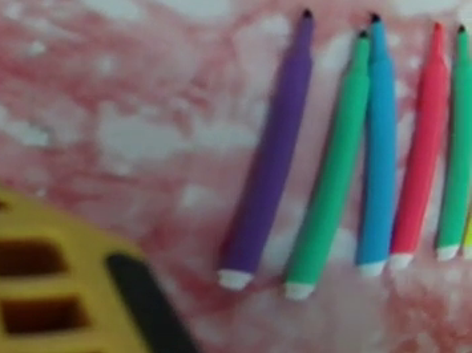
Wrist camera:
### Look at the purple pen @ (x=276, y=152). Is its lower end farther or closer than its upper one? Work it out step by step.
Ends: lower (x=226, y=288); upper (x=306, y=9)
Axis, upper to lower (right, down, forward): [-0.27, 0.93, -0.24]
Result: Closer

